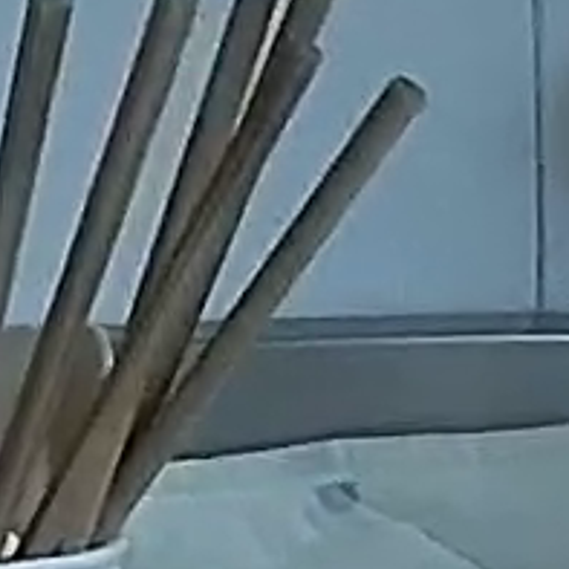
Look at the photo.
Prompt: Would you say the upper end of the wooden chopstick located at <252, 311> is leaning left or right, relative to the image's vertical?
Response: right

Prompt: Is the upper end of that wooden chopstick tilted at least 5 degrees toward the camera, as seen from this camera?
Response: yep

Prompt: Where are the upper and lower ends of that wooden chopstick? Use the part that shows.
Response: <415, 82> and <89, 541>

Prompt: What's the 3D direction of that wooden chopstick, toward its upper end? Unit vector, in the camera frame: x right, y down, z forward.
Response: x=0.53, y=-0.74, z=-0.41

